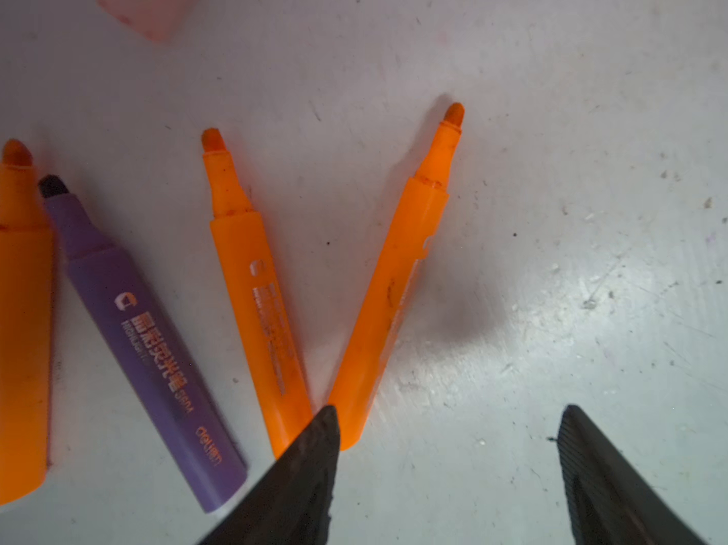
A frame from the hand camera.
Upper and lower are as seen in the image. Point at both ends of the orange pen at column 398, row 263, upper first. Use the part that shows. column 457, row 102 and column 333, row 446
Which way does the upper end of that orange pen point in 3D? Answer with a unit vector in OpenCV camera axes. (0.31, -0.89, -0.32)
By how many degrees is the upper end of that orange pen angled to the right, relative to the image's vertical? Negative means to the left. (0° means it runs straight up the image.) 20
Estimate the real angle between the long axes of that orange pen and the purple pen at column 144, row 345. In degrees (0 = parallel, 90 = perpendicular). 44 deg
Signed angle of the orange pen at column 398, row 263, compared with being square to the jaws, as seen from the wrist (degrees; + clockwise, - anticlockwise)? 23
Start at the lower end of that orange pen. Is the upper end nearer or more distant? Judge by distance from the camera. nearer
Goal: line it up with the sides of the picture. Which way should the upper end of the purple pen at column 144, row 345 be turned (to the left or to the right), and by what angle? turn it 30 deg right
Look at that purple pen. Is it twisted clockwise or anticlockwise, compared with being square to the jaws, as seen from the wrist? anticlockwise
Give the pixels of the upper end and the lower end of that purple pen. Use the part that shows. column 45, row 176 and column 232, row 496
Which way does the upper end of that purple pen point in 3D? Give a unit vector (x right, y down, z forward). (-0.42, -0.89, -0.18)
